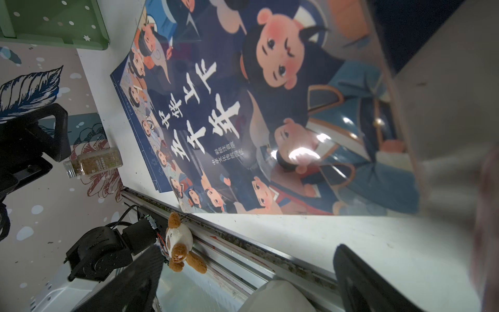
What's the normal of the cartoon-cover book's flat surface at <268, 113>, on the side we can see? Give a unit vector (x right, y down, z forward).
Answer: (-0.62, 0.37, -0.69)
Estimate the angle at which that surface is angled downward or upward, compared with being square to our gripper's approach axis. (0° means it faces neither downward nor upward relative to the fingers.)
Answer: 0°
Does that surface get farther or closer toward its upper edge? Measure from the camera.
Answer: closer
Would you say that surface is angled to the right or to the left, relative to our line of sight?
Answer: to the left
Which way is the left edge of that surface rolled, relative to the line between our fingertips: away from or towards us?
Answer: away from us
